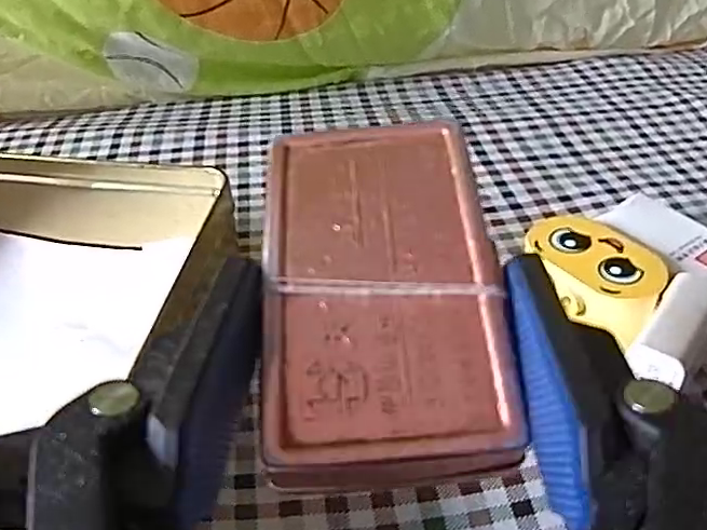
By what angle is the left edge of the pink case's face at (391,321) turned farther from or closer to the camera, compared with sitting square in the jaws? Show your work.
Normal (right, down, forward): x=-0.07, y=-0.54, z=-0.84
Line between the fingertips: x=1.00, y=0.01, z=-0.03
Result: 3° farther
